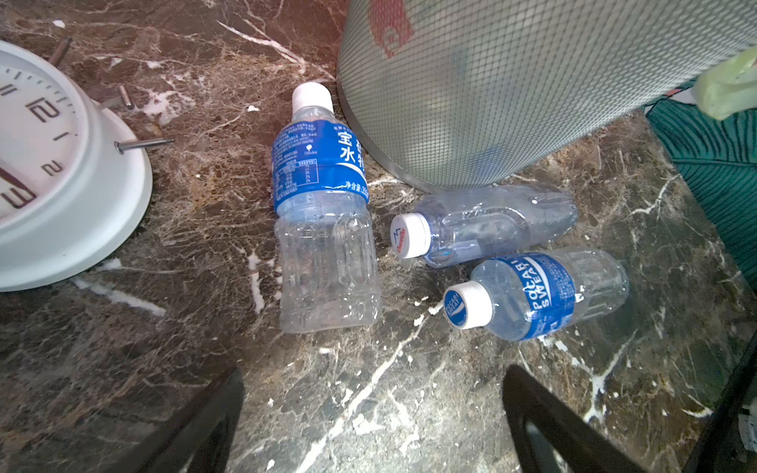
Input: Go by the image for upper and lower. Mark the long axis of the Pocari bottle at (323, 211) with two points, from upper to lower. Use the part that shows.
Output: (303, 82) and (342, 331)
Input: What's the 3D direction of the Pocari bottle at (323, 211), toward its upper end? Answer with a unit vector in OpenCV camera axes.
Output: [-0.20, -0.97, 0.17]
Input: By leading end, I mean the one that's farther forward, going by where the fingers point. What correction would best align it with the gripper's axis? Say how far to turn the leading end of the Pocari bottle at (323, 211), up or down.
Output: turn it 51 degrees down
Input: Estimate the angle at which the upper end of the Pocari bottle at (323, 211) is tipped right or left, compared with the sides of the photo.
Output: 9 degrees left
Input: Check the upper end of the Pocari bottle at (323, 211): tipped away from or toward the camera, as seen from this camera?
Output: away
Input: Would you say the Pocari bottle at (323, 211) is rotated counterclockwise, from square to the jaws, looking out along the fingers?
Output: yep
